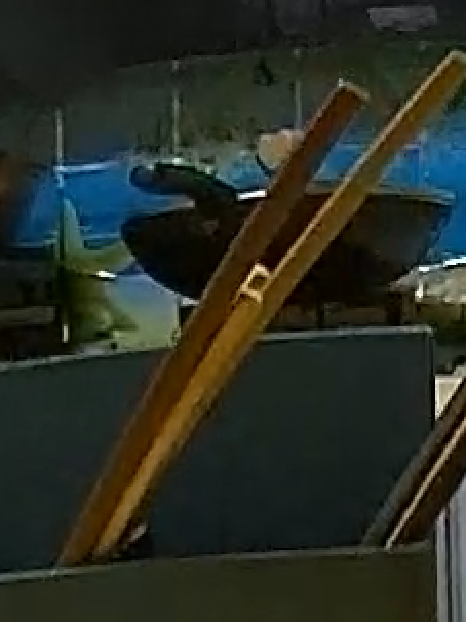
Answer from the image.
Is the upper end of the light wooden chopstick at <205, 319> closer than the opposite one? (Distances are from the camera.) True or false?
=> True.
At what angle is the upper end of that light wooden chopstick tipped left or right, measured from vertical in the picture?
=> Right by 31°.
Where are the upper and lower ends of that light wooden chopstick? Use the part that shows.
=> <356, 86> and <70, 565>
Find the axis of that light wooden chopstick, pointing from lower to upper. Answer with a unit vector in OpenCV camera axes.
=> (0.46, -0.83, -0.32)
